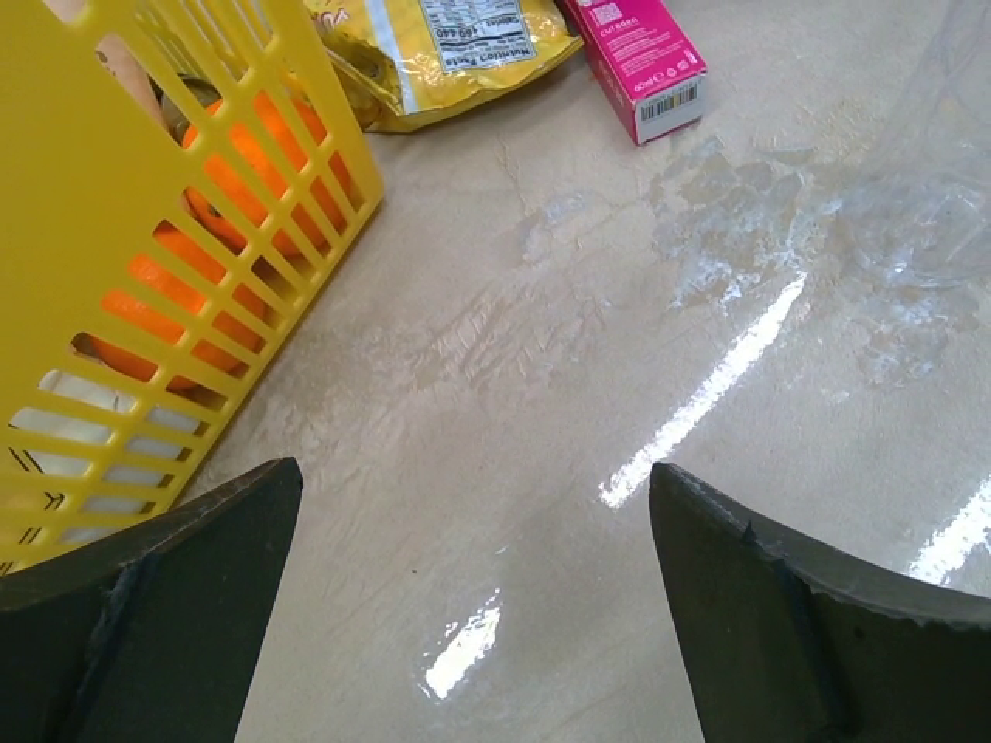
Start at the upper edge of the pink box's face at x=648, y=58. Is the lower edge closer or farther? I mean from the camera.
Closer.

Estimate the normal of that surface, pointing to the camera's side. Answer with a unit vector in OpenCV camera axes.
(-0.24, -0.29, -0.93)

